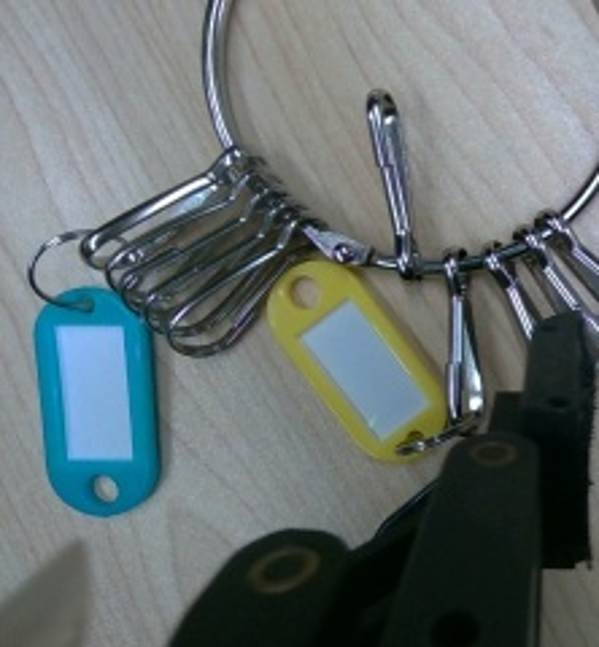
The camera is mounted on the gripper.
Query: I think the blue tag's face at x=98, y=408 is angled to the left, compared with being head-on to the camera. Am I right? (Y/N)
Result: Y
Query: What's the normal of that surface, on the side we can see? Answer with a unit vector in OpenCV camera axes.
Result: [-0.35, 0.06, -0.94]
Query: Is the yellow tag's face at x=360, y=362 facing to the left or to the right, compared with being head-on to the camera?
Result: left
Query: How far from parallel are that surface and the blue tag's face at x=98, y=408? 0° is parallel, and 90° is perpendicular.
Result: 3 deg
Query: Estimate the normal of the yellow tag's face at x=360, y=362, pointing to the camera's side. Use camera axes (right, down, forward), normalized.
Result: [-0.32, 0.02, -0.95]
